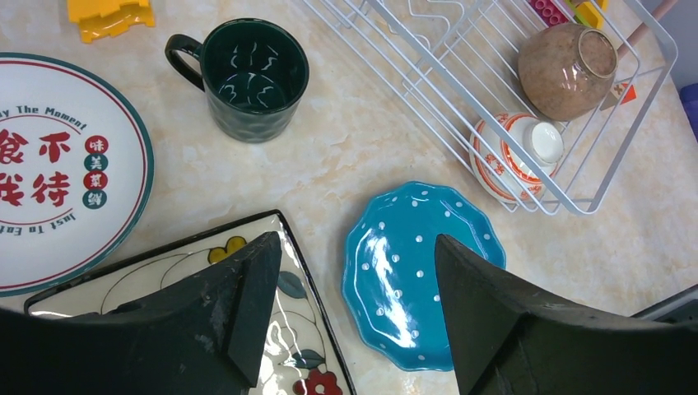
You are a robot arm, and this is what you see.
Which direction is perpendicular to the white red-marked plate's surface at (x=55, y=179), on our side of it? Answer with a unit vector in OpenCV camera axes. (0.27, -0.20, -0.94)
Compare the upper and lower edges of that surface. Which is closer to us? Lower.
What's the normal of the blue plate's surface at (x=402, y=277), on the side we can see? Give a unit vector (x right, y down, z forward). (0.31, -0.21, -0.93)
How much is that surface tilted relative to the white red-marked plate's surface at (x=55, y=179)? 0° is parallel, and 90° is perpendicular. 2°.
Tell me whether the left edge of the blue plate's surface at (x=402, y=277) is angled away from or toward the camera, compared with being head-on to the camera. Toward.
